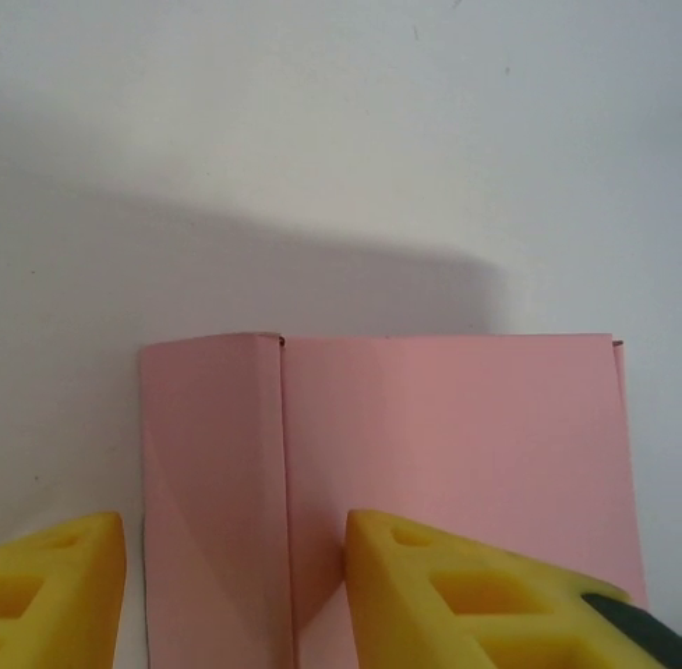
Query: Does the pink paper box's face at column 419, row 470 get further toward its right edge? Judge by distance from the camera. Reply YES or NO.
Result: YES
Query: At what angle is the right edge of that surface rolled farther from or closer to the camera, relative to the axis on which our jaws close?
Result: 35° farther from the camera
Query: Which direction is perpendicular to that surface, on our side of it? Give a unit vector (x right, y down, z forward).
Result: x=0.71, y=-0.11, z=-0.69
